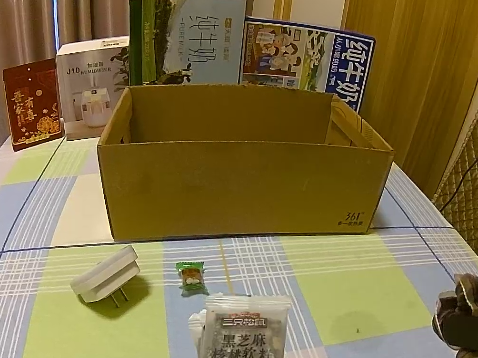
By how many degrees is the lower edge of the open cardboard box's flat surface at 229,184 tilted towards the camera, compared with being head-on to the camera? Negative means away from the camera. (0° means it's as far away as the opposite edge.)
-33
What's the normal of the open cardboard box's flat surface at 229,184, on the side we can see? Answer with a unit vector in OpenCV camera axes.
(0.13, 0.53, -0.84)
